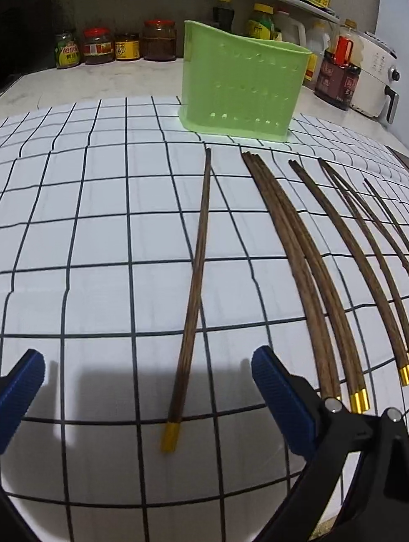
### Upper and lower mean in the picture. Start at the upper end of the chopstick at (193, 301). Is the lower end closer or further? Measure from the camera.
Closer.

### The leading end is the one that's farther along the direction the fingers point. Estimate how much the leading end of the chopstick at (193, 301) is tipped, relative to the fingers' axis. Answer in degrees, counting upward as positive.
44

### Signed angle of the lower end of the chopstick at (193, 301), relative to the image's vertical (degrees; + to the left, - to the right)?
8

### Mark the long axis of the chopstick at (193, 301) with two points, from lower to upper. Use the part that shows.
(166, 452) and (208, 148)

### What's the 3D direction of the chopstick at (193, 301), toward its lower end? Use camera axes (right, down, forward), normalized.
[-0.09, 0.82, -0.57]

